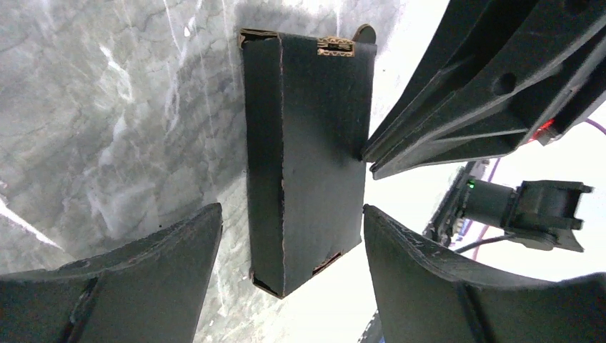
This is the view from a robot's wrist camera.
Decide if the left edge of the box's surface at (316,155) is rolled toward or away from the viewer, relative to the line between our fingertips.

toward

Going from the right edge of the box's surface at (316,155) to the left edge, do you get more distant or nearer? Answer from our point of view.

nearer

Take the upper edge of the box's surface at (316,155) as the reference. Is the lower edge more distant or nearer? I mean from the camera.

more distant

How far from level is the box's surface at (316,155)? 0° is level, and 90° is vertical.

1 degree

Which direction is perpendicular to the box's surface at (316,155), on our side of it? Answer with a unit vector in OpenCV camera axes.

x=0.72, y=0.24, z=-0.65

